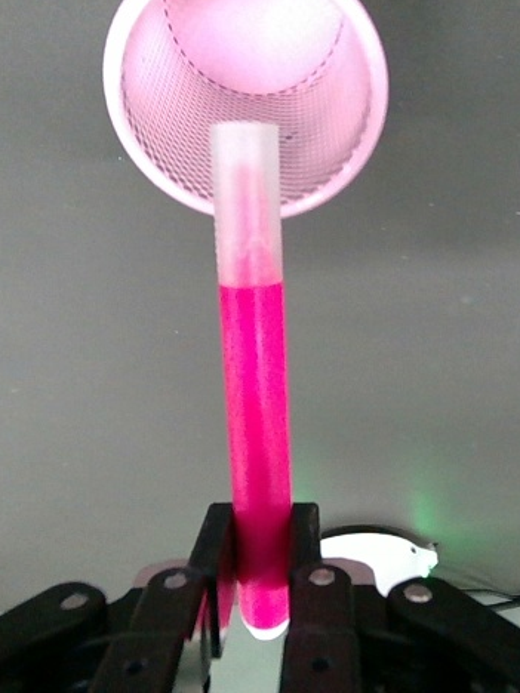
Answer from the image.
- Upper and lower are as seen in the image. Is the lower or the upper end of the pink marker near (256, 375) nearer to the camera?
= Upper
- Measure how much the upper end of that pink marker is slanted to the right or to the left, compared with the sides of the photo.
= 3° left
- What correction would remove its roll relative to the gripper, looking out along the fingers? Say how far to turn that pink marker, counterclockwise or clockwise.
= Turn it 1° CW
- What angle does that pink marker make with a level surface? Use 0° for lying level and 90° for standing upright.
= 35°
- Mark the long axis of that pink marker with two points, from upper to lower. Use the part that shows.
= (244, 123) and (269, 639)
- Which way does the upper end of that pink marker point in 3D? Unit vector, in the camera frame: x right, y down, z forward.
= [-0.05, -0.97, -0.22]
